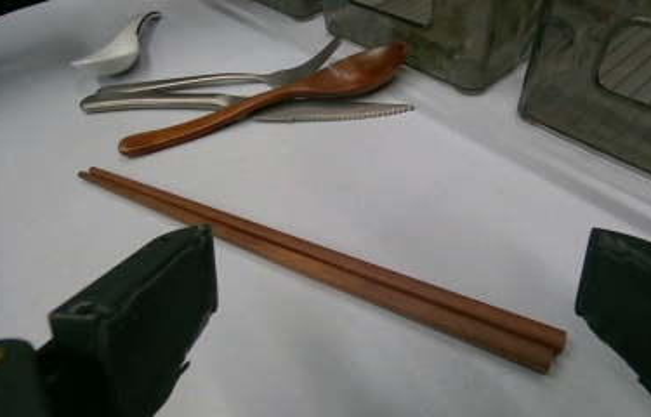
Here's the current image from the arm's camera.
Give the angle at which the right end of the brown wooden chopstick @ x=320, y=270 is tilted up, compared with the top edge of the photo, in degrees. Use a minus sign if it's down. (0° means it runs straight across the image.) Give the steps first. Ends: right x=551, y=362; left x=80, y=173
Result: -22
